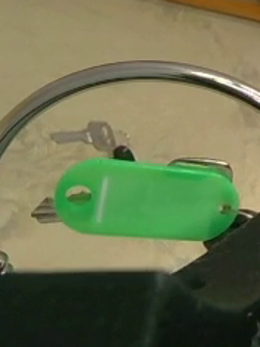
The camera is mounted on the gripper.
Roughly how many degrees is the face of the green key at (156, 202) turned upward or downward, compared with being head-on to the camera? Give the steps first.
Normal (right, down, forward): x=-0.14, y=0.12, z=-0.98
Result: 10 degrees downward
